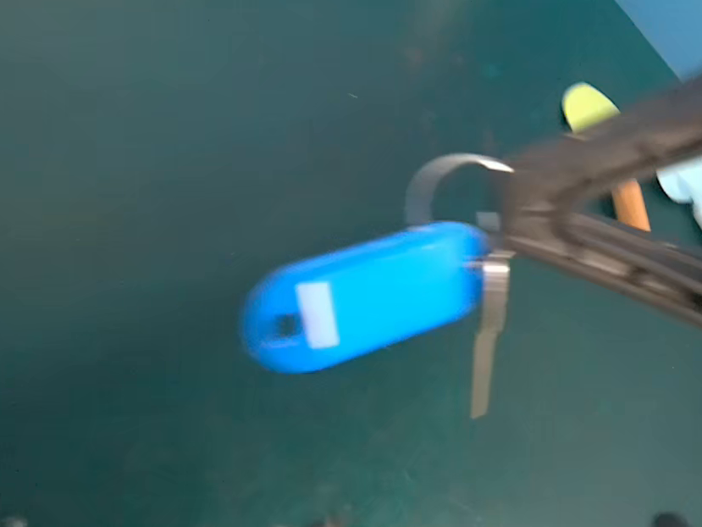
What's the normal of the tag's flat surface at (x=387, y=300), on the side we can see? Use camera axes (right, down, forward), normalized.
x=0.11, y=0.26, z=-0.96
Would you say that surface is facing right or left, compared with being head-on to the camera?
right
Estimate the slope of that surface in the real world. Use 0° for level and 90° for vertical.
42 deg
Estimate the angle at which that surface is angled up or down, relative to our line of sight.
down by 19 deg
